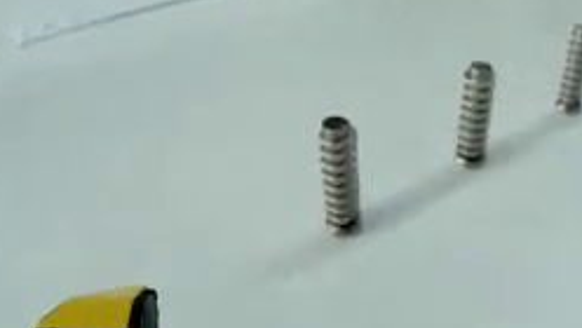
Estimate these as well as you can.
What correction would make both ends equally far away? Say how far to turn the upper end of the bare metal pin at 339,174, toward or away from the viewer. Turn it 41° away from the viewer.
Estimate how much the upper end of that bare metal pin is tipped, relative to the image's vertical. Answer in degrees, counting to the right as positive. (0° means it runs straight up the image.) -3
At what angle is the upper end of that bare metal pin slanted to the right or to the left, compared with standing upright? 1° right.
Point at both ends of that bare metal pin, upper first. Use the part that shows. 336,115 and 343,233
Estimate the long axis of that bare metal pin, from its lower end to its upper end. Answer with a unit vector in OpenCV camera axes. [-0.09, -0.77, -0.63]
